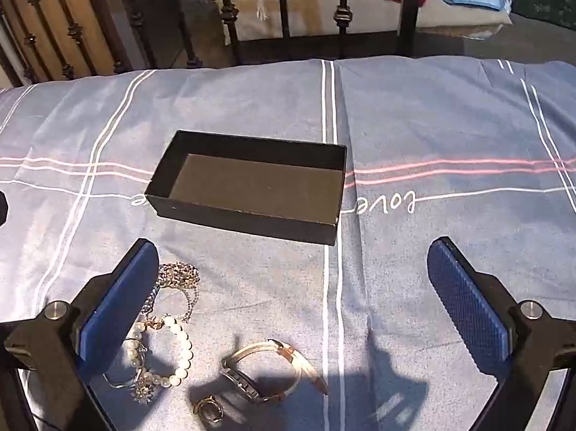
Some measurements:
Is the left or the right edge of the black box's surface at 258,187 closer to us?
right

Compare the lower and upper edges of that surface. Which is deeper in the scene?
upper

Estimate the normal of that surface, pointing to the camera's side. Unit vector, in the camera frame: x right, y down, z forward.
[-0.09, -0.45, -0.89]

